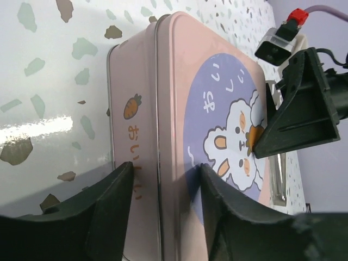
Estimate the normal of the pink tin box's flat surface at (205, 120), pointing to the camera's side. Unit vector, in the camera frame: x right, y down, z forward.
[0.76, -0.05, -0.64]

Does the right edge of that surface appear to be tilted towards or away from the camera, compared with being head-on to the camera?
Away.

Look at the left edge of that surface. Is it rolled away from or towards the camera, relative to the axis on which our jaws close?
Towards.

